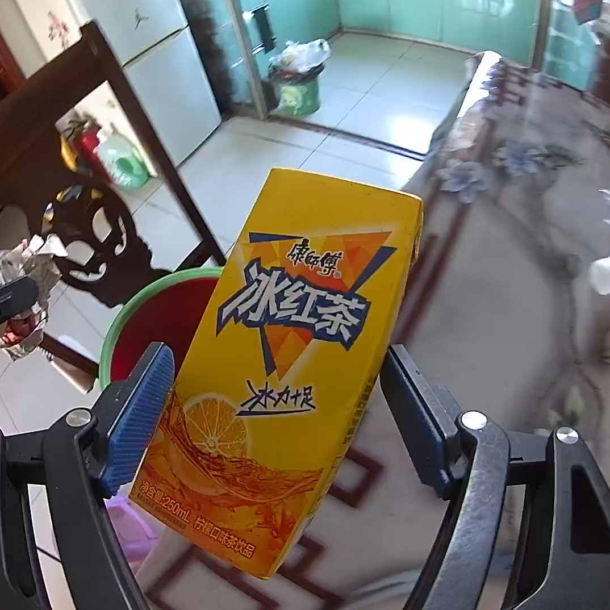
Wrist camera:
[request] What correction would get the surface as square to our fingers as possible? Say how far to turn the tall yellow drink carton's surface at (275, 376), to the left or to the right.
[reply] turn it to the right by 20°
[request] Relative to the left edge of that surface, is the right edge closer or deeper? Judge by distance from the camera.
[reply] closer
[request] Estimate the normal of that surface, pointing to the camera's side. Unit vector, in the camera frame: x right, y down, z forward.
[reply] (-0.20, -0.19, -0.96)
